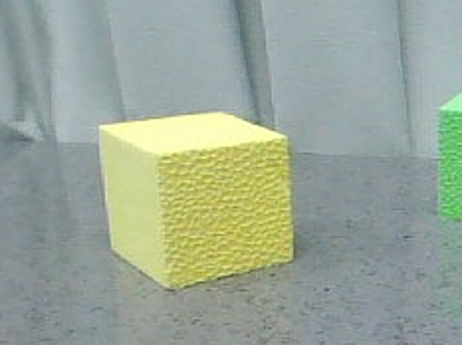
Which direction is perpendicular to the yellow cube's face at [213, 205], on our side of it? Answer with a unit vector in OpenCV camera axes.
x=0.44, y=0.25, z=-0.86
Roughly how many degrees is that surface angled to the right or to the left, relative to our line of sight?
26° to the right
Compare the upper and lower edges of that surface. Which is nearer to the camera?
the upper edge
